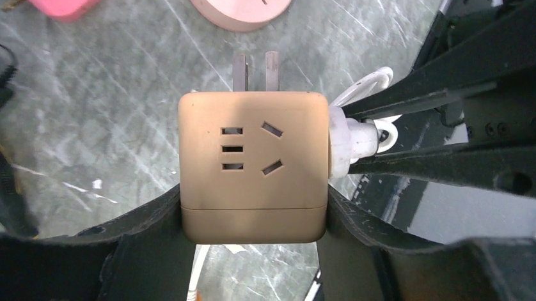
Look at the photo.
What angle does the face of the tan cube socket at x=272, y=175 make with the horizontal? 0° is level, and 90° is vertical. 22 deg
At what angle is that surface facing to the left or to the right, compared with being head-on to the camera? 3 deg to the right
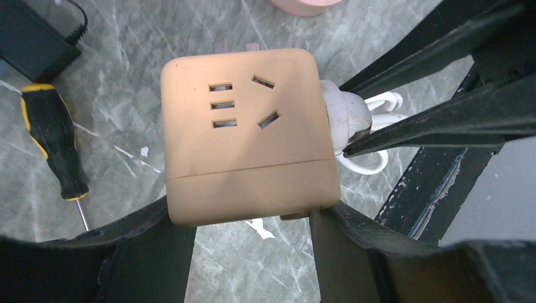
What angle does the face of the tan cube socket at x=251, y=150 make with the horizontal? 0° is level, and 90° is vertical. 27 deg
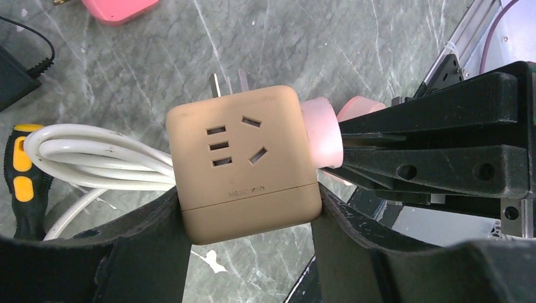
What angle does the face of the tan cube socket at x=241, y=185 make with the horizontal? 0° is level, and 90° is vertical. 32 deg
